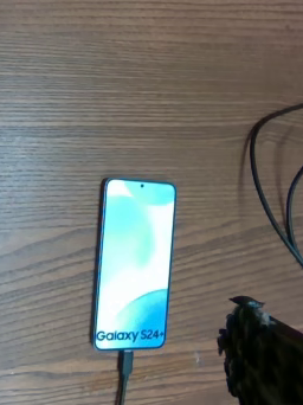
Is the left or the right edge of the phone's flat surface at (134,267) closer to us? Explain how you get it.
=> Normal (right, down, forward): (0.55, 0.04, -0.83)
Result: the left edge
